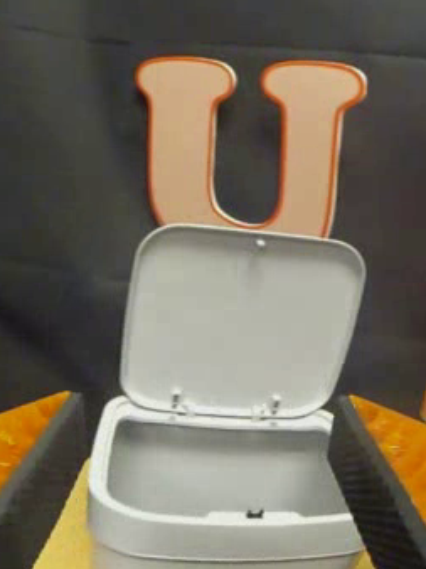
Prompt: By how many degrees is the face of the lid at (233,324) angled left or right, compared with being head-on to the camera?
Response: 8° right

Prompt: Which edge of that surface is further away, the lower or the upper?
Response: the lower edge

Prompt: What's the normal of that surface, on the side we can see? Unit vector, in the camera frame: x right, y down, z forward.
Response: (0.10, 0.28, -0.96)

